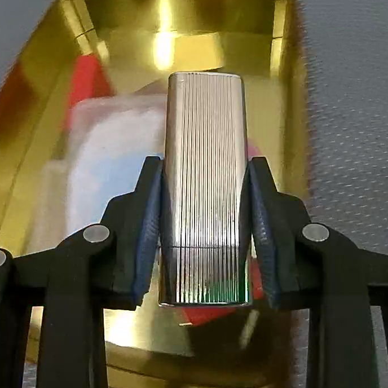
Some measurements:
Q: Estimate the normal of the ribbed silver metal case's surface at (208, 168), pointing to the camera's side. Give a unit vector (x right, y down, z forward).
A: [-0.05, -0.18, -0.98]
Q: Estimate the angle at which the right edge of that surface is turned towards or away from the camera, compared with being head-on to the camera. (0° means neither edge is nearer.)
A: 1 degree towards
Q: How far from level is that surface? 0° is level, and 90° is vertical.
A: 10 degrees
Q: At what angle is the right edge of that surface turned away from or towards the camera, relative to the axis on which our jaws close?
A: 2 degrees towards
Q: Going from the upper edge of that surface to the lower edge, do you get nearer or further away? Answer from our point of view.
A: nearer
